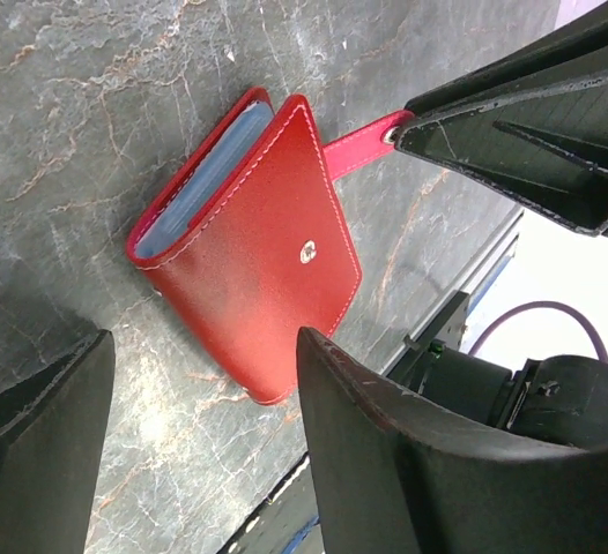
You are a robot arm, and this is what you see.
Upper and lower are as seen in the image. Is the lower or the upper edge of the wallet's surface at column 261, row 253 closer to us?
Upper.
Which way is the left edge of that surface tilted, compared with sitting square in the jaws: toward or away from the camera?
Toward.
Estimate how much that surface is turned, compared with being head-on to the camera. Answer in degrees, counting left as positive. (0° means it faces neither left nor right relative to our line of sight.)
-51
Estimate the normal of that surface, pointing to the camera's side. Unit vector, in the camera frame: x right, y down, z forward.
x=0.77, y=0.36, z=-0.52
